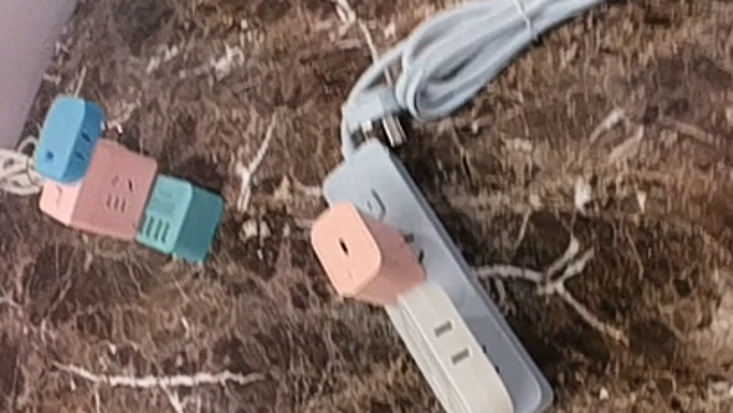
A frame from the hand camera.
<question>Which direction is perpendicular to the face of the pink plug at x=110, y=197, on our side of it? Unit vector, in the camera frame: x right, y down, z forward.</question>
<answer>x=0.78, y=0.24, z=-0.58</answer>
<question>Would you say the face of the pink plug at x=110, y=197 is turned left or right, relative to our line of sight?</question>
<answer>right</answer>
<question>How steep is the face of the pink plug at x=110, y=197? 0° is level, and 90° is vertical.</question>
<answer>87°</answer>
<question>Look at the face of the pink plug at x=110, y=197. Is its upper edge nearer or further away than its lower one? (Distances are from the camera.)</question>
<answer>nearer</answer>
